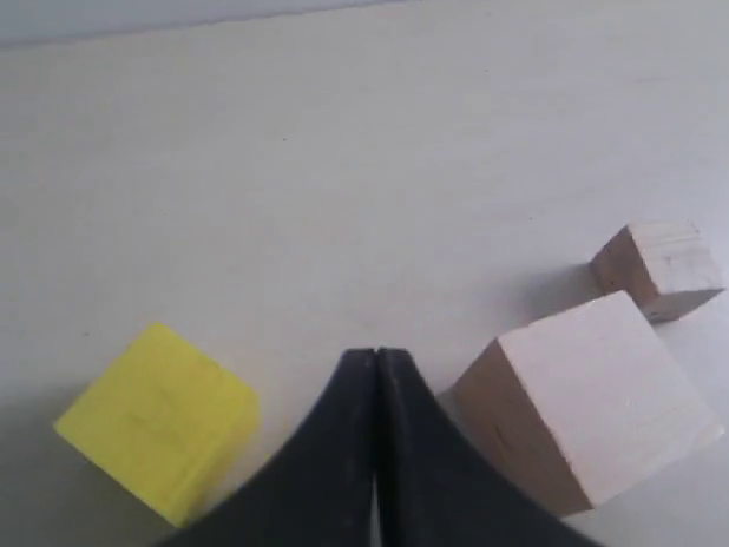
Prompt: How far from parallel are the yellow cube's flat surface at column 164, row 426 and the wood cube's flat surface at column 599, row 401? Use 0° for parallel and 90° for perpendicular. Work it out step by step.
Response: Normal (right, down, forward): [0.15, -0.45, -0.88]
Other normal: [0.14, -0.47, -0.87]
Result: 1°

